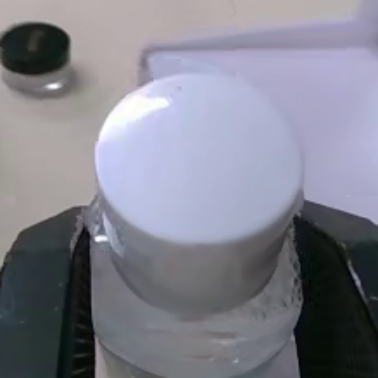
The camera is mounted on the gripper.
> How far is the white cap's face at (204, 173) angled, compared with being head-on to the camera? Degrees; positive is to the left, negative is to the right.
-5
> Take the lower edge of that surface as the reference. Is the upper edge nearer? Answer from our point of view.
nope
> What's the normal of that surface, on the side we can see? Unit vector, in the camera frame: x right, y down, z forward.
[0.06, -0.53, -0.85]
